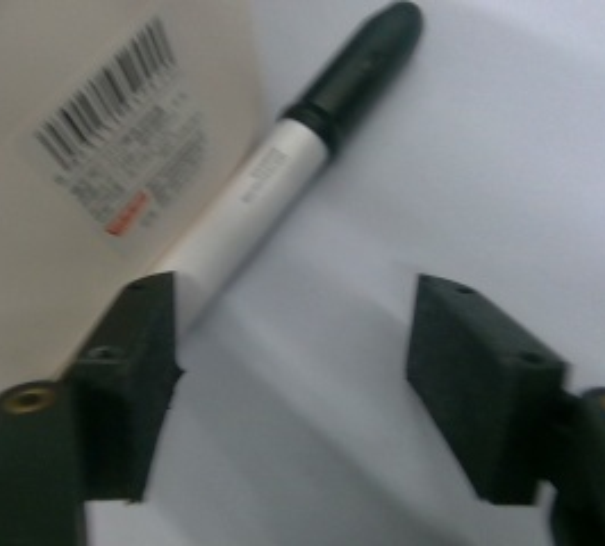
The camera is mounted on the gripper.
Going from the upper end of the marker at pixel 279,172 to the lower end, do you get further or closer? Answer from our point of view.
Closer.
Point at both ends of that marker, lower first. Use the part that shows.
159,314 and 417,8
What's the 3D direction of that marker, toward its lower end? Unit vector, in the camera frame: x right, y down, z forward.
[-0.59, 0.76, -0.27]
